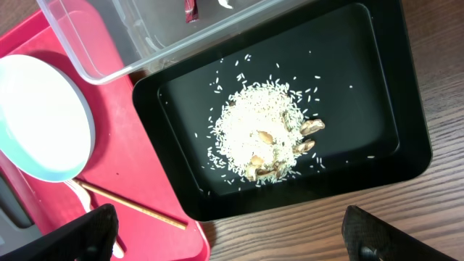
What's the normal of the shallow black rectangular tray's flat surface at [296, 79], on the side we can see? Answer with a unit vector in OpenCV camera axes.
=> [-0.19, 0.28, -0.94]
